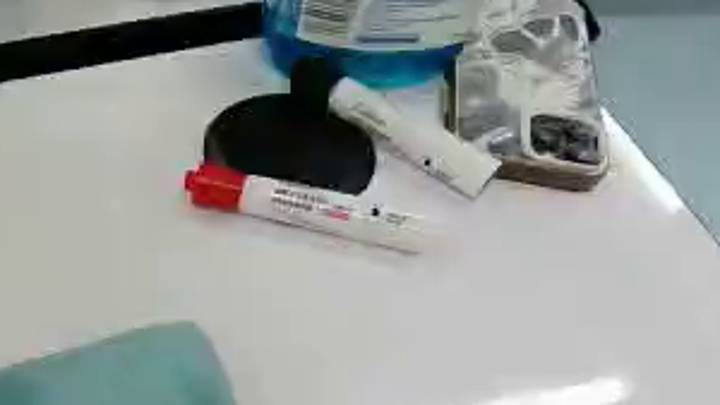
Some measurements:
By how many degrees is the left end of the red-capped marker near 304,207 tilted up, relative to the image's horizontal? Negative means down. 13
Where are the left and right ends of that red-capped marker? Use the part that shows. 185,179 and 431,237
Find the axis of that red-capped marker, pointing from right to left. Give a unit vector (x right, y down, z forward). x=-0.95, y=-0.29, z=-0.12
